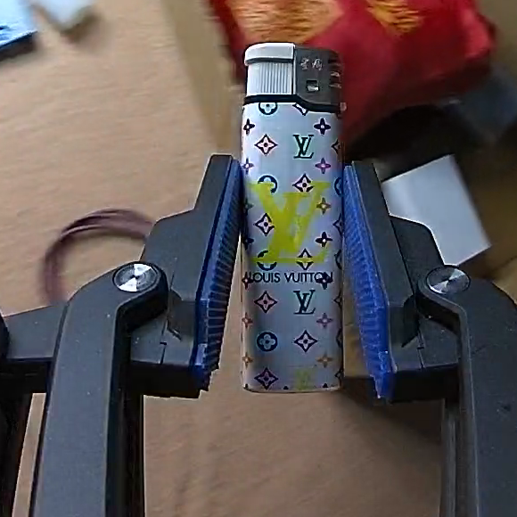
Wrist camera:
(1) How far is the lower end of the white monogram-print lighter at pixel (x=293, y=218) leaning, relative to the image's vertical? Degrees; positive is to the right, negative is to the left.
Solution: 0
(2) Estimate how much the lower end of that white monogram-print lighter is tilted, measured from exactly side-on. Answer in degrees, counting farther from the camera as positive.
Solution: 2
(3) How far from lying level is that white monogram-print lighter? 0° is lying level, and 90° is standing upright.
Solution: 16°
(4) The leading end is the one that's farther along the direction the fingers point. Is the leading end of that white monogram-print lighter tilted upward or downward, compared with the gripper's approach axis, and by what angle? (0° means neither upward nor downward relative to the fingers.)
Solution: Up by 56°
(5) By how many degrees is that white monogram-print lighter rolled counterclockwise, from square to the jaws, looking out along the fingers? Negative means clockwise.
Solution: 0
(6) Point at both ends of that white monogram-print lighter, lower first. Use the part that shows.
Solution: (x=293, y=393) and (x=293, y=42)
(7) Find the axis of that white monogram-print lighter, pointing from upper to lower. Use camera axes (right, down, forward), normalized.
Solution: [-0.01, 0.99, 0.11]
